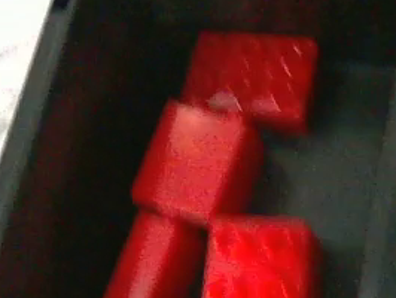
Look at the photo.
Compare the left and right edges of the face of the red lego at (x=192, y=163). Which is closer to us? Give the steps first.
Normal (right, down, forward): x=-0.30, y=-0.35, z=-0.89
Result: the right edge

